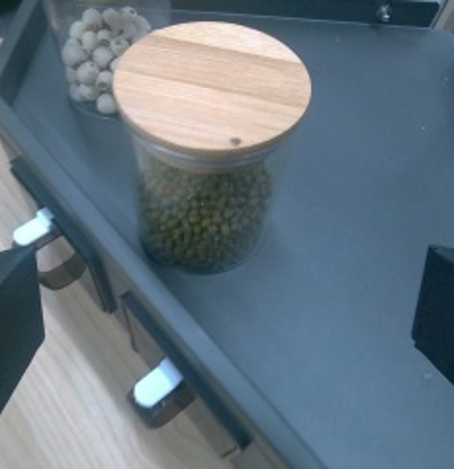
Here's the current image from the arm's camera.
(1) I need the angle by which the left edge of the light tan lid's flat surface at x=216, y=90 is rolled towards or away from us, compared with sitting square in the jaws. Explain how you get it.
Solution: Normal (right, down, forward): x=0.08, y=-0.52, z=-0.85
Line between the fingertips: x=1.00, y=0.01, z=0.09
Result: 0°
